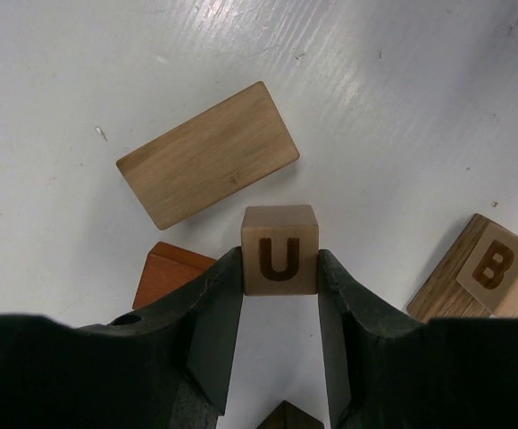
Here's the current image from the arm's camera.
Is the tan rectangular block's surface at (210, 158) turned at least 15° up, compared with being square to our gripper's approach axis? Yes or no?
yes
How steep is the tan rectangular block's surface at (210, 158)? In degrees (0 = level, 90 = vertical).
1°
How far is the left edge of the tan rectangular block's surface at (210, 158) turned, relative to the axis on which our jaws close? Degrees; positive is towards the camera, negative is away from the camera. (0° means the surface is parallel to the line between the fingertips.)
4
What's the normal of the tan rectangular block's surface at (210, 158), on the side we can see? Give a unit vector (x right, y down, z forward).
[-0.04, 0.30, -0.95]
